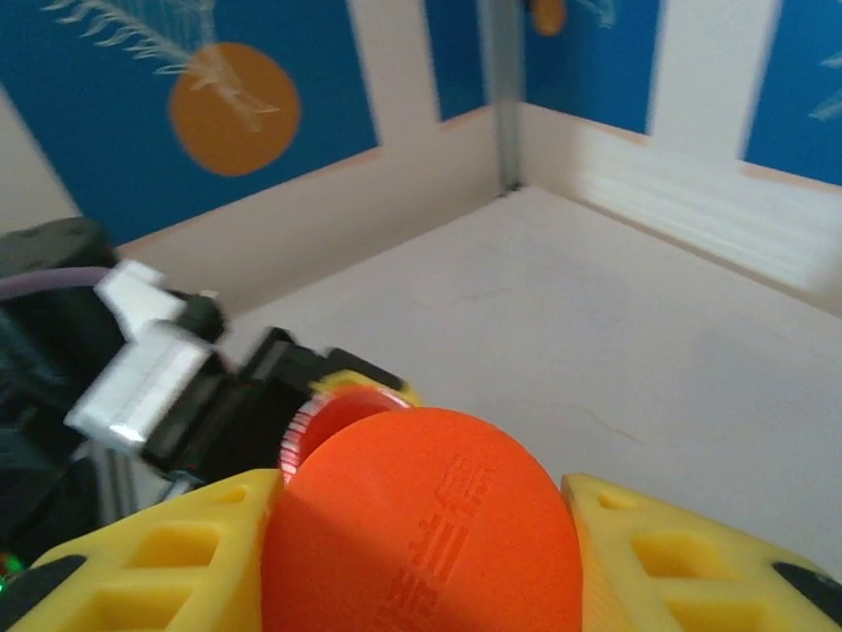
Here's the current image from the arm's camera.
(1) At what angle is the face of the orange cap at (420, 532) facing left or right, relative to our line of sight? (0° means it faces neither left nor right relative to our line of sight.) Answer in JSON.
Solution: {"direction": "right", "degrees": 2}
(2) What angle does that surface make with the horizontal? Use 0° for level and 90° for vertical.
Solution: 23 degrees
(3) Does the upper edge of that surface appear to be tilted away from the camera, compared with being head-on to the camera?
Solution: yep
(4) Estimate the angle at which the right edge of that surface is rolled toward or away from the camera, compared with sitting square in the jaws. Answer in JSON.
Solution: {"direction": "away", "degrees": 2}
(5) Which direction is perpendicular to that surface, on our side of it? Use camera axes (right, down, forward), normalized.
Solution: x=0.04, y=-0.52, z=-0.85
